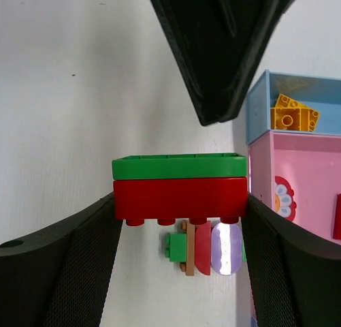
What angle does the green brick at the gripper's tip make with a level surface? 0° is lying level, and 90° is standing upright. 9°
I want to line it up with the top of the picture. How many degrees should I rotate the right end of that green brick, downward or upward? turn it downward by 1°
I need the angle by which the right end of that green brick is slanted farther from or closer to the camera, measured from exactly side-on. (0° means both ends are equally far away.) closer to the camera by 4°
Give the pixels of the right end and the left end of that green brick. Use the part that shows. x=246, y=165 and x=112, y=168
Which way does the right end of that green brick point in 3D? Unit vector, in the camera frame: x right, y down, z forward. x=0.99, y=-0.02, z=-0.11
